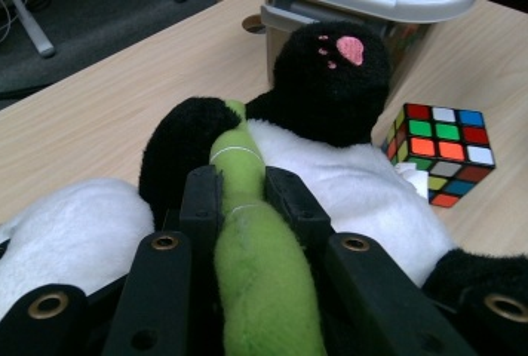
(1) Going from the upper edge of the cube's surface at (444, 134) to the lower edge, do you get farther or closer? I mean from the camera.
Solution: Closer.
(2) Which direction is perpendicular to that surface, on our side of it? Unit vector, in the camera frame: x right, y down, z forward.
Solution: [0.06, -0.56, -0.83]
